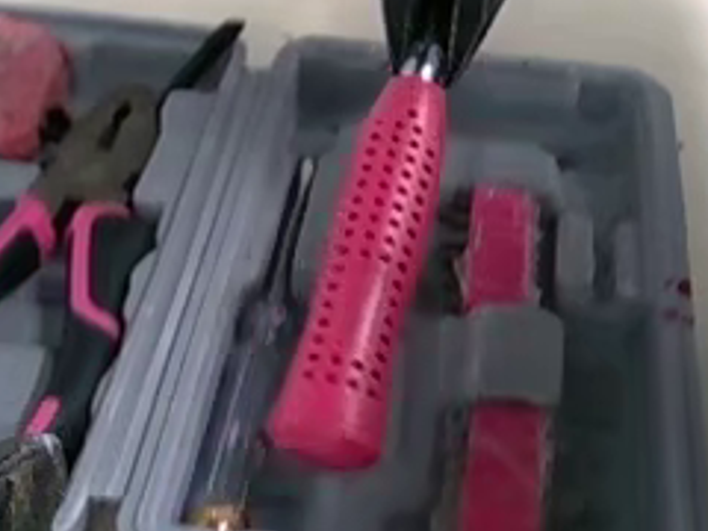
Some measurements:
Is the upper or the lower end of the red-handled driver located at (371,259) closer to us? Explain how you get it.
Ends: upper (427,47); lower (316,465)
Axis, lower to upper (right, down, forward): (0.20, -0.74, 0.64)
Result: Lower
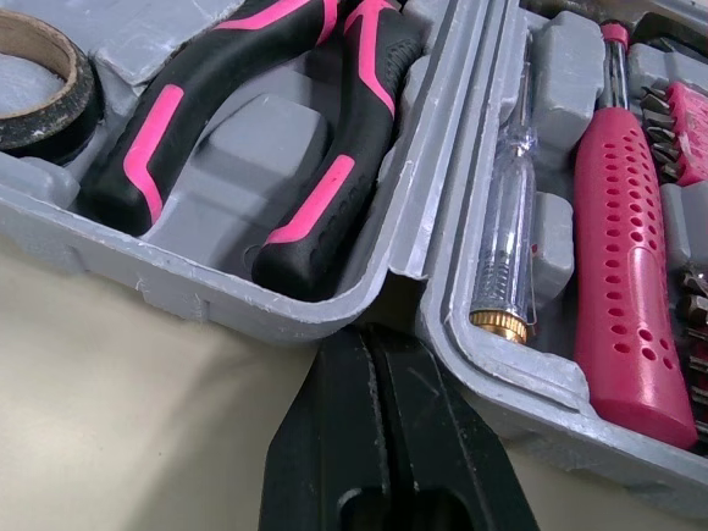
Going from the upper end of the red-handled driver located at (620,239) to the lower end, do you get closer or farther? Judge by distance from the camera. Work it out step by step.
Ends: lower (632,444); upper (606,25)
Axis, upper to lower (right, down, forward): (-0.27, 0.74, -0.62)
Result: Closer
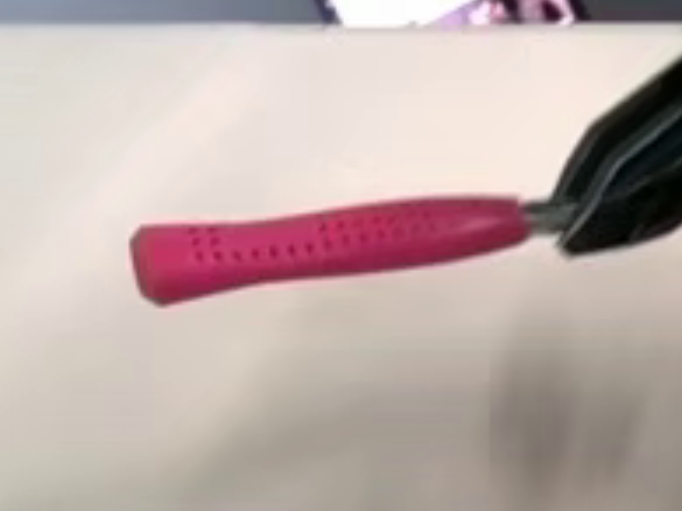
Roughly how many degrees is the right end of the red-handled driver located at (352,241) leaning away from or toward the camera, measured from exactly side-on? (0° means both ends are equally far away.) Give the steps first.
Ends: right (558,217); left (134,268)
Axis, left to right (right, down, forward): (0.99, -0.14, -0.08)
Result: 4 degrees toward
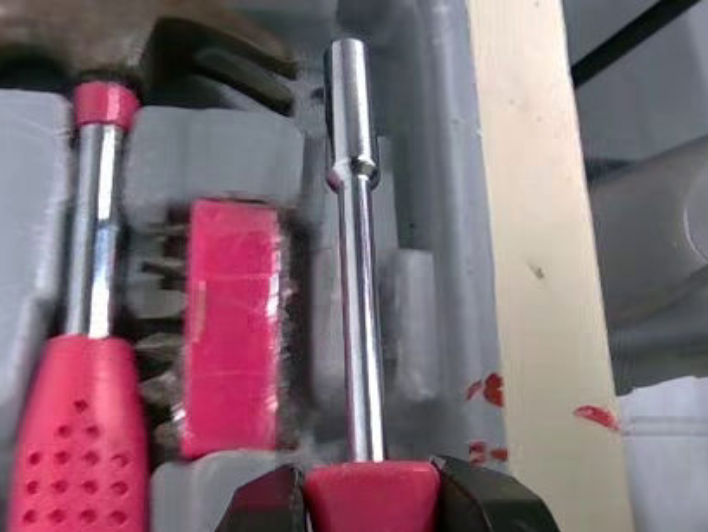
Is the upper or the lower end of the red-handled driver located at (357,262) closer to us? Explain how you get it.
Ends: upper (346,38); lower (367,461)
Axis, lower to upper (right, down, forward): (-0.05, -0.91, 0.41)
Result: Lower
